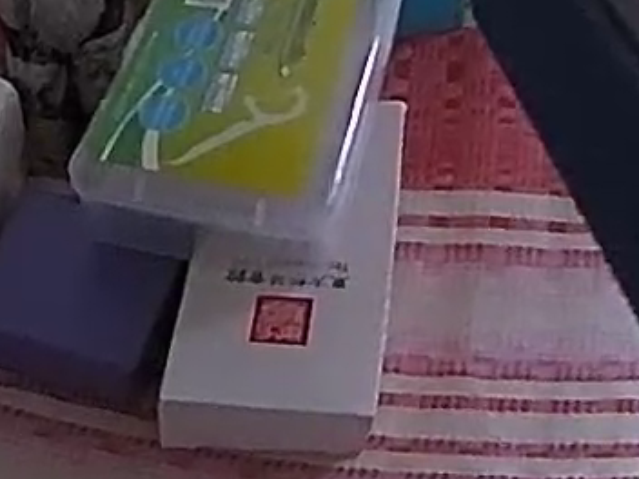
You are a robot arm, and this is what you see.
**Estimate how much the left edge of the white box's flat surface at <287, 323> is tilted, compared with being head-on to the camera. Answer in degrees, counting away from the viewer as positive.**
-2

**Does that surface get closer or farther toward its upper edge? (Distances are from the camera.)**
farther

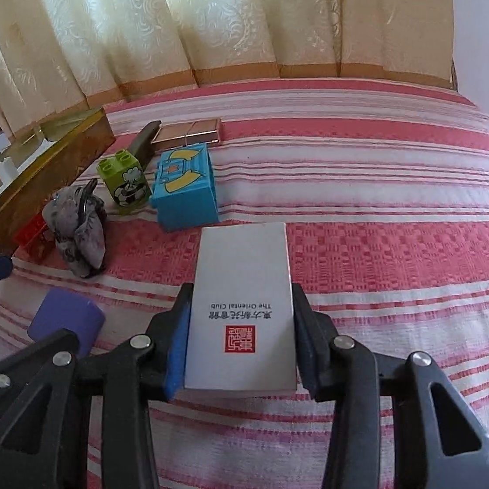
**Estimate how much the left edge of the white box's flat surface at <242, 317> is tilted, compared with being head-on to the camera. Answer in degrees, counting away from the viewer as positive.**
5

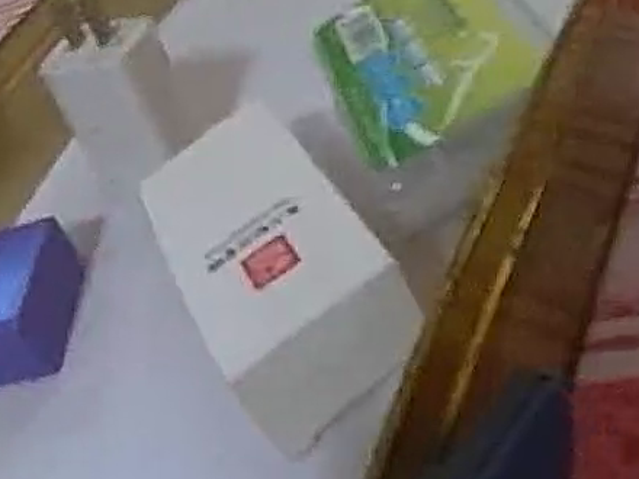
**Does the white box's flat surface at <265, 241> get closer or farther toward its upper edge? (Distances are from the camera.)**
farther

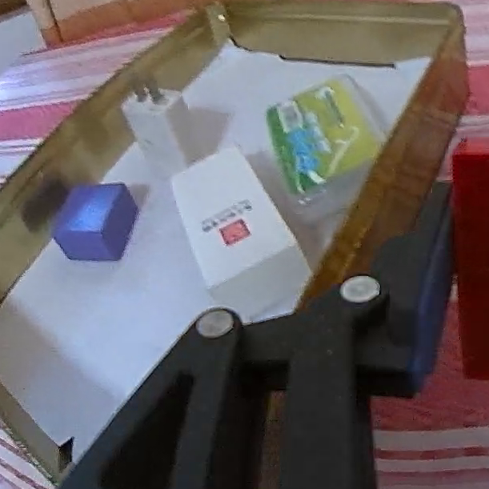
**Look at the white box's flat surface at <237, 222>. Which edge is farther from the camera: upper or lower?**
upper

